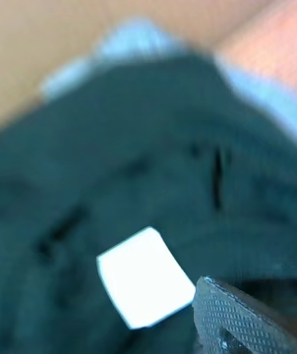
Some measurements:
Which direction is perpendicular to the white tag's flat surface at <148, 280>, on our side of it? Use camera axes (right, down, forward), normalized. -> x=-0.24, y=-0.38, z=-0.89
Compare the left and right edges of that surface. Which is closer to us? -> Right
